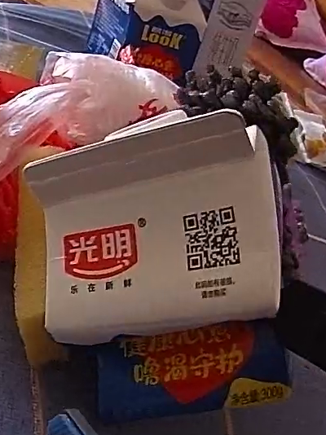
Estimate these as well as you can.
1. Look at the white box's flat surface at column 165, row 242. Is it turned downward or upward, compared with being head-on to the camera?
Up.
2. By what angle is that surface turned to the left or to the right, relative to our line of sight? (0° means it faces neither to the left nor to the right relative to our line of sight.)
Left by 7 degrees.
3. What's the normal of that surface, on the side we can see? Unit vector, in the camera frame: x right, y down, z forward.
(-0.13, -0.26, -0.96)
